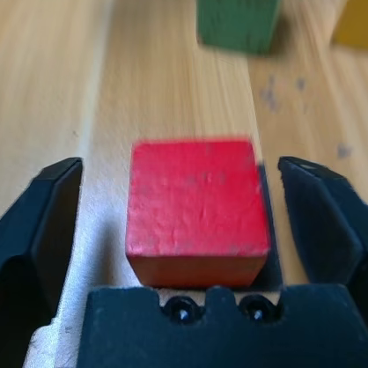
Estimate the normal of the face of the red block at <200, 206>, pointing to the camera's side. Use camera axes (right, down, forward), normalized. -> [0.00, -0.48, -0.88]
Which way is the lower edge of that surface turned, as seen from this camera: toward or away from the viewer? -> Toward
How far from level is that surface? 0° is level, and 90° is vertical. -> 1 deg
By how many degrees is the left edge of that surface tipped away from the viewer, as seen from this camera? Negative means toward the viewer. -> -3
